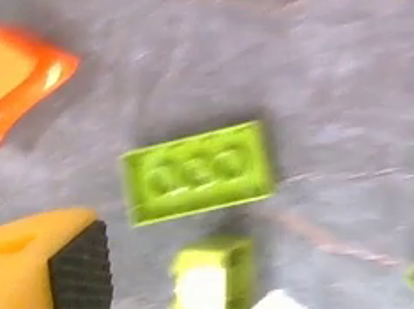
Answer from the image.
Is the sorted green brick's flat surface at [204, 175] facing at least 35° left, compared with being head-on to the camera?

no

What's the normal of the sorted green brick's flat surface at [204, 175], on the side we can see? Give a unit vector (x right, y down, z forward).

[-0.42, 0.00, -0.91]

